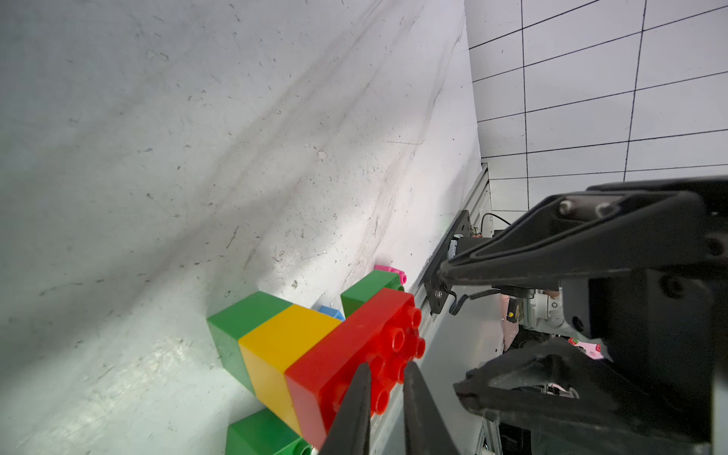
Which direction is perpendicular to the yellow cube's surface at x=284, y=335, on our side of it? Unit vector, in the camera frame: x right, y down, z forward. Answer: [-0.17, -0.95, -0.27]
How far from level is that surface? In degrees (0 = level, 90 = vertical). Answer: 90°.
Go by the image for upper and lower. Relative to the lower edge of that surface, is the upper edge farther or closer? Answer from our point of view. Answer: Farther.
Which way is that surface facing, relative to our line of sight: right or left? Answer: Left.
